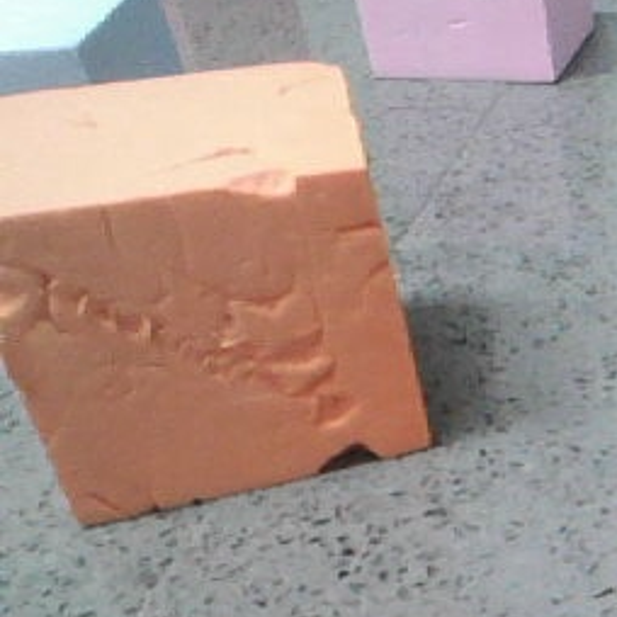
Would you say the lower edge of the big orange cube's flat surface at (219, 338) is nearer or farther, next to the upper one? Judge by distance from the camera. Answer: Farther
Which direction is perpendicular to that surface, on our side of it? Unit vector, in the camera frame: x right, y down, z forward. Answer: x=0.06, y=0.45, z=-0.89
